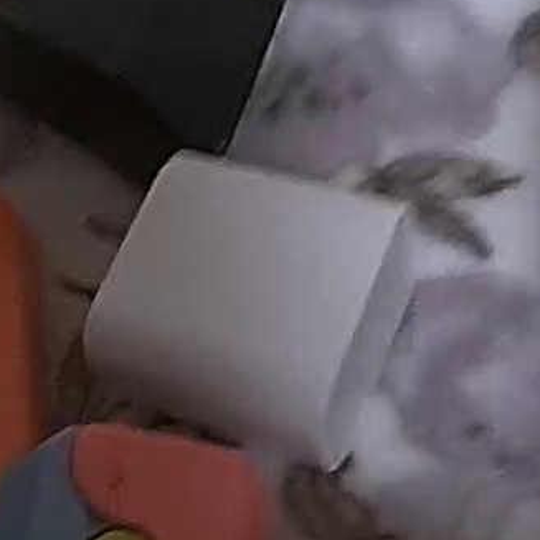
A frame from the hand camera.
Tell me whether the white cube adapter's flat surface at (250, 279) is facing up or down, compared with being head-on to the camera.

Up

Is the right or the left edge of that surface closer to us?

Right

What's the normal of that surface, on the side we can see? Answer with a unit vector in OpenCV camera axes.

(-0.19, -0.48, -0.86)

